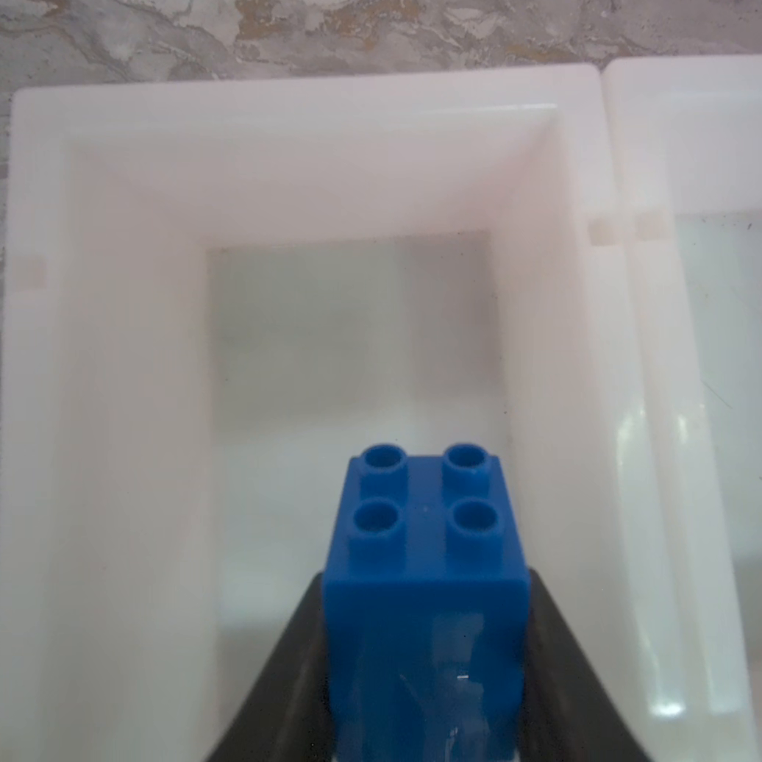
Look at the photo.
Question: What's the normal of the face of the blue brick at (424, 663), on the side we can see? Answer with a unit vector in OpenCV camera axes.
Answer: x=-0.08, y=0.15, z=-0.99

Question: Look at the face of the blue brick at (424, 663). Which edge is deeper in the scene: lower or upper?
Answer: the lower edge

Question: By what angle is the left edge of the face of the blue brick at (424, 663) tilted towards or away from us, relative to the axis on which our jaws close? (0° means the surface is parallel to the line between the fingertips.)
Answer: 0 deg

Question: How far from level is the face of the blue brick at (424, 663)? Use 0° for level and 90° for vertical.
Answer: 11 deg

